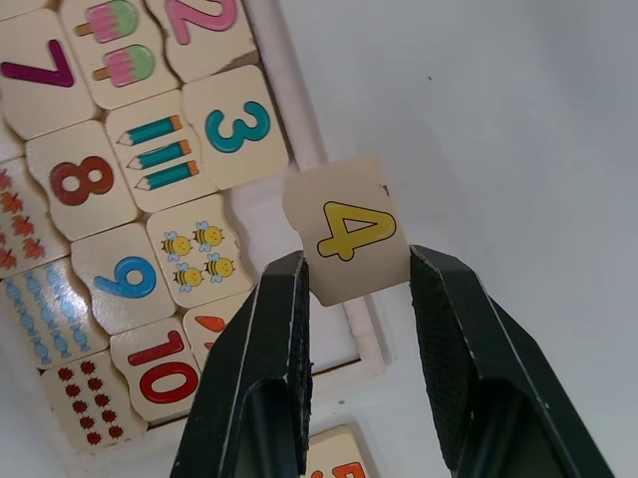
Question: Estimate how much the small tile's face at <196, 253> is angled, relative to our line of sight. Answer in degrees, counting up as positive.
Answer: -12

